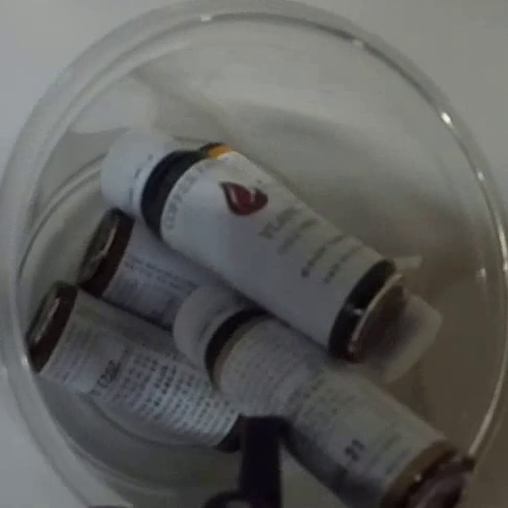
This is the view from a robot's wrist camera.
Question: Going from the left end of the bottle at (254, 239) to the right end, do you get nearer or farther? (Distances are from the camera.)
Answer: Nearer

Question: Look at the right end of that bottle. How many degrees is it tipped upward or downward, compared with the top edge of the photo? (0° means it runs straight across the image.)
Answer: Down by 33 deg

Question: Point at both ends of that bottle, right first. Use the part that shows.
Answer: (391, 327) and (110, 147)

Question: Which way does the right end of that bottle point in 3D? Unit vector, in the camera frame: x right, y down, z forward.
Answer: [0.80, 0.51, -0.32]

